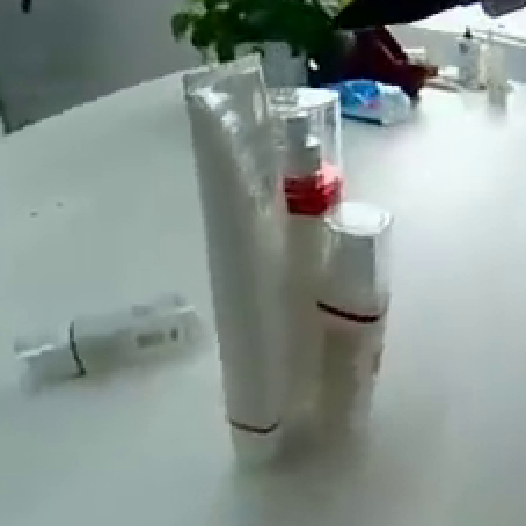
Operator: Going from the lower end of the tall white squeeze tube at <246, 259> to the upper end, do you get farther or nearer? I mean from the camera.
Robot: nearer
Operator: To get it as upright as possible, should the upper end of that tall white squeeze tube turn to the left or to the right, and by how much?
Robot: 0°
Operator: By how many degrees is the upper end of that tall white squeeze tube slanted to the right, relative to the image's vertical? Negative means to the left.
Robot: -5
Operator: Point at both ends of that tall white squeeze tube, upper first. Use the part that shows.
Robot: <221, 58> and <258, 464>
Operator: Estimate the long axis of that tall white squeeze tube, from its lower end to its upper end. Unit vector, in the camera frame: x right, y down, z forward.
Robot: [-0.05, -0.87, -0.48]
